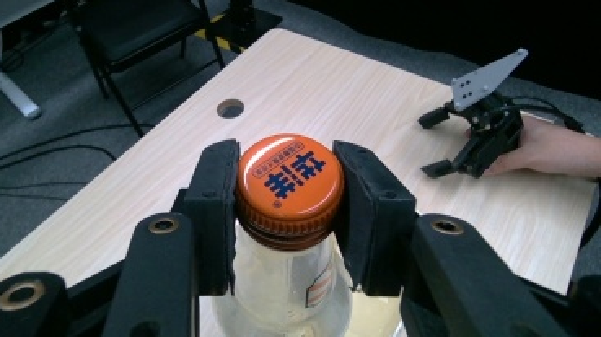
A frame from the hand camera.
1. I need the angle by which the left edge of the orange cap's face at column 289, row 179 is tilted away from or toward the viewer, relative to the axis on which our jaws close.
Away by 1 degree.
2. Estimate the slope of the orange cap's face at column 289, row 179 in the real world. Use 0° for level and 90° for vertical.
7 degrees.
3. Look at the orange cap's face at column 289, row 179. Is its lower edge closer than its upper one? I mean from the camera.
Yes.
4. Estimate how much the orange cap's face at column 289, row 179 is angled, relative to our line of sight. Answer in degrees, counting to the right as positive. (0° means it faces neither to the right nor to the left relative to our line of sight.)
3
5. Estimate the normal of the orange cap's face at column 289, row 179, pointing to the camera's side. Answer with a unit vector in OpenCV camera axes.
(0.07, -0.64, -0.76)
